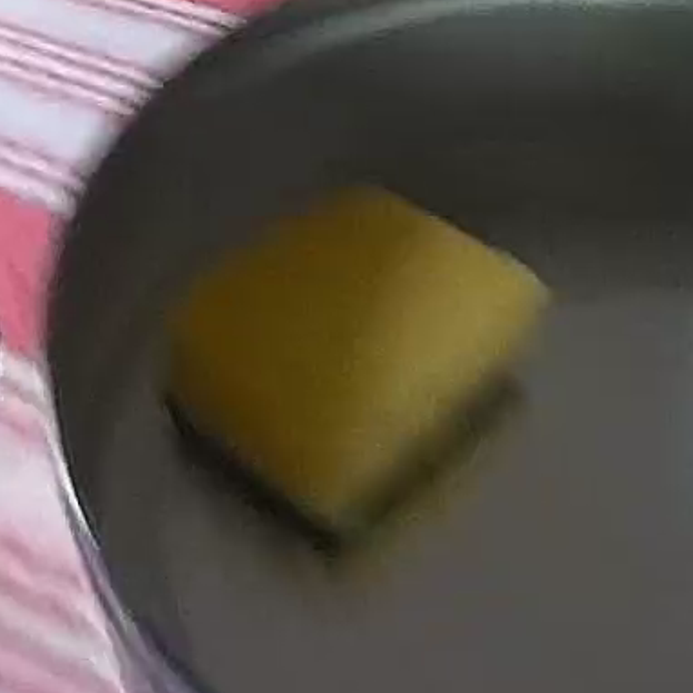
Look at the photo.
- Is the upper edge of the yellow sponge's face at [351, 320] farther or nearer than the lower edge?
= Farther
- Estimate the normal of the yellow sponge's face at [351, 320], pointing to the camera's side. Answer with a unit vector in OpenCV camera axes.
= (0.09, -0.63, -0.77)
